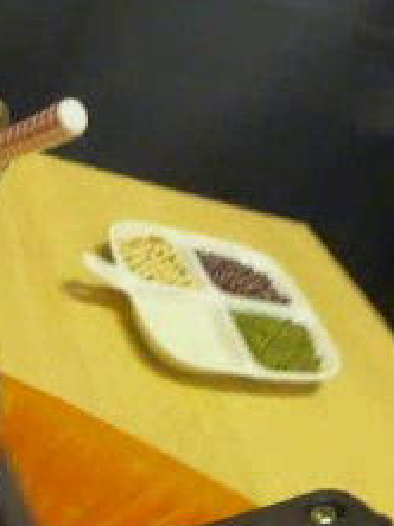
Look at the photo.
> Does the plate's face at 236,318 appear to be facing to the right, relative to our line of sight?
Yes
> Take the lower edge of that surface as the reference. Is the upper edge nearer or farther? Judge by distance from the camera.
Farther
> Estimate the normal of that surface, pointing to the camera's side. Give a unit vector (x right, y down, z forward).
x=0.48, y=-0.77, z=-0.42
